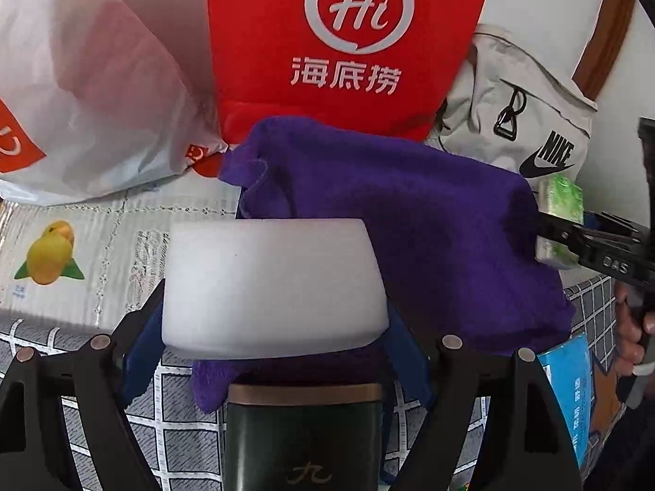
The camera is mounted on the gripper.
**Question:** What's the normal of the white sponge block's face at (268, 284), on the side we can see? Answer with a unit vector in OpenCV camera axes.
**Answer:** [0.27, -0.51, -0.81]

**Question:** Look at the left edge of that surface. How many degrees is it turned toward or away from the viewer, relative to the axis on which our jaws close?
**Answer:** Toward by 6 degrees

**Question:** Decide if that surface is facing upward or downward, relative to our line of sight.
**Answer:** Up

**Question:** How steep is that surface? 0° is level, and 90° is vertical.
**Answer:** 6 degrees

